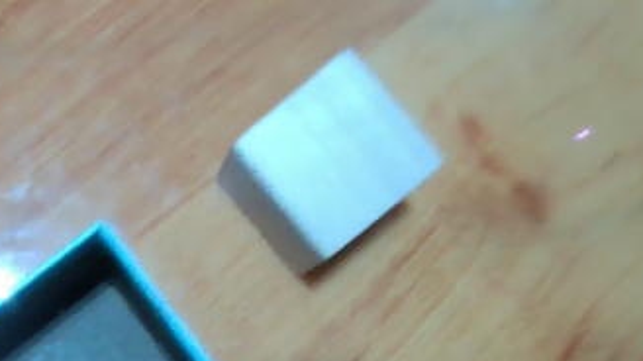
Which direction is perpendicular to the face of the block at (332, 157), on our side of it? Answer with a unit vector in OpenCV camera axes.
[0.22, -0.20, -0.95]
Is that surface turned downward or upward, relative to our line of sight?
up
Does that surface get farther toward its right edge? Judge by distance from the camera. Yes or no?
yes
